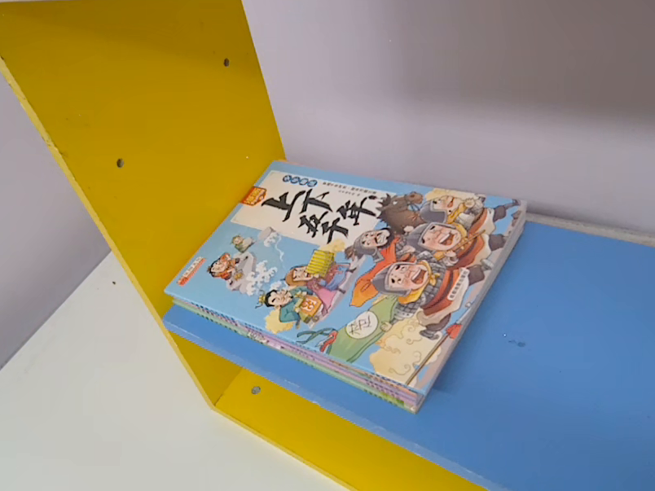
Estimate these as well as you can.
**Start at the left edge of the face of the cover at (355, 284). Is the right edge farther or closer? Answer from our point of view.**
closer

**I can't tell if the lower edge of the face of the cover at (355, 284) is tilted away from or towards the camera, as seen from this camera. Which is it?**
towards

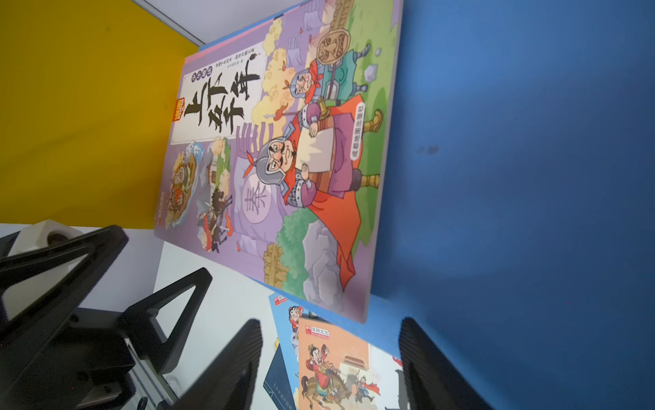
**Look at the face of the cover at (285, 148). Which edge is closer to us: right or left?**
right

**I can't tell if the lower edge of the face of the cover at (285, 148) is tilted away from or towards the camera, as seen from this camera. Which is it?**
towards

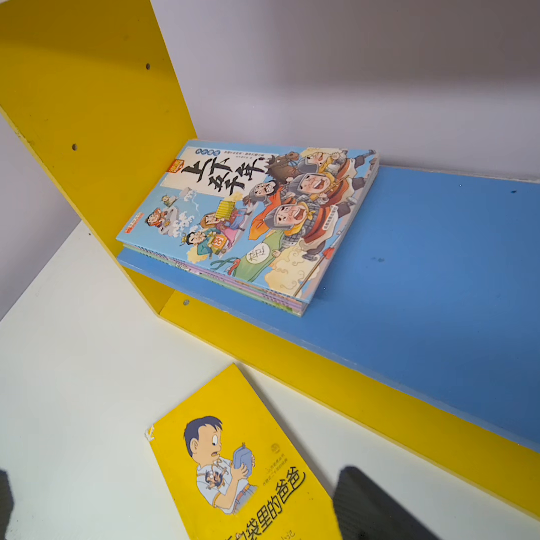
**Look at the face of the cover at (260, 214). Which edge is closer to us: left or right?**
right

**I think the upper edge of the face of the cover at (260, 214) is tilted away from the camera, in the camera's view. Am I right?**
yep

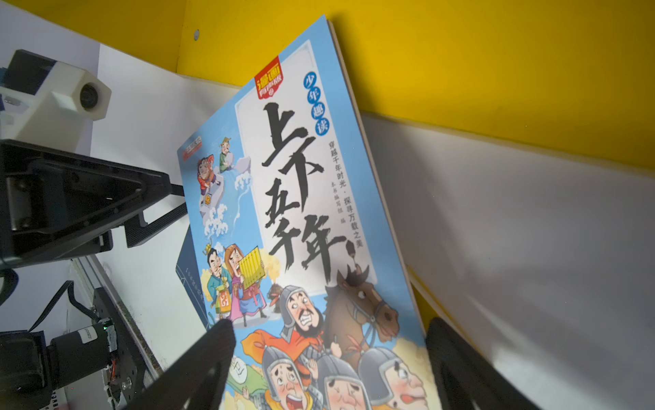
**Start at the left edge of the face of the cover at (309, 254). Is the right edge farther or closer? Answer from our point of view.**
closer

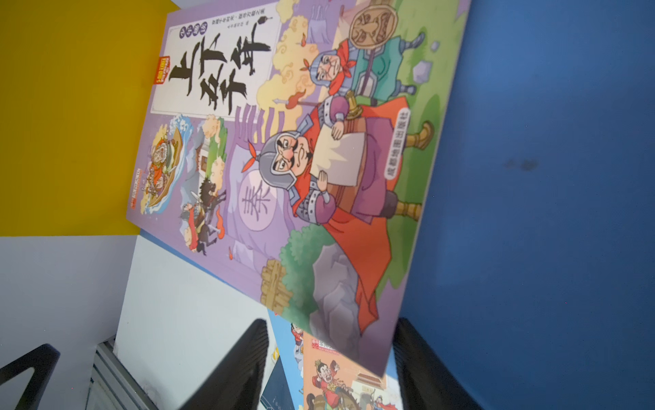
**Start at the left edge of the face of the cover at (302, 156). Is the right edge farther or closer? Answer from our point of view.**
closer

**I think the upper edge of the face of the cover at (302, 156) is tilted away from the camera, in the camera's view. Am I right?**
yep

